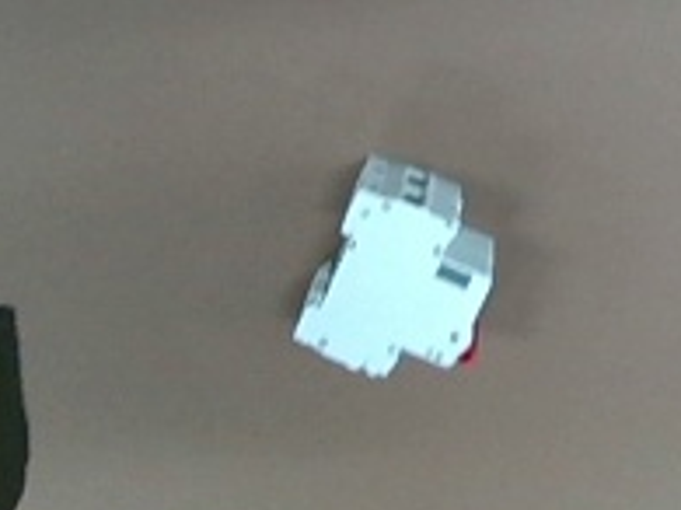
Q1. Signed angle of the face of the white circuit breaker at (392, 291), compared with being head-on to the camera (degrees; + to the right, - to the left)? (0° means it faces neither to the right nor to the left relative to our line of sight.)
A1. -7

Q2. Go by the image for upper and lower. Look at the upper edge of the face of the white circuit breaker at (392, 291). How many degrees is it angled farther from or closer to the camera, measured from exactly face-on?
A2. closer by 29 deg

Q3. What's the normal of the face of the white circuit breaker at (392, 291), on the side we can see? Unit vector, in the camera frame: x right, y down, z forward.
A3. x=-0.14, y=0.46, z=-0.88

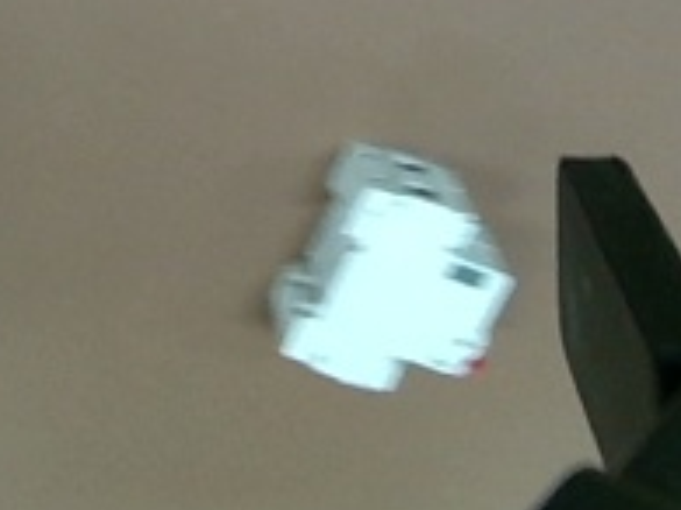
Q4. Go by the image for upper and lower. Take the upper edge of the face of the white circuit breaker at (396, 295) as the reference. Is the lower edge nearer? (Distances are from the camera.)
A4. no

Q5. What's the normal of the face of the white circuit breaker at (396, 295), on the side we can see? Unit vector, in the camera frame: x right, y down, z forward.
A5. x=0.16, y=0.53, z=-0.83

